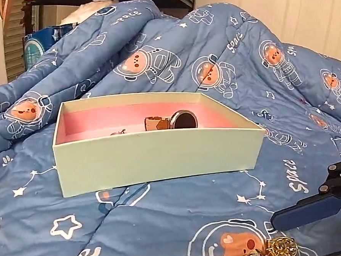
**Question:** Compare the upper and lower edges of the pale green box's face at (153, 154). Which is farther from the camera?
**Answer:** Lower

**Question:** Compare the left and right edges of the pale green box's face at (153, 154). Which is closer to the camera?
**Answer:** Left

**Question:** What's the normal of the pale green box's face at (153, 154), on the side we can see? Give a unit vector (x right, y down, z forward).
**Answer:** [0.35, 0.35, -0.87]

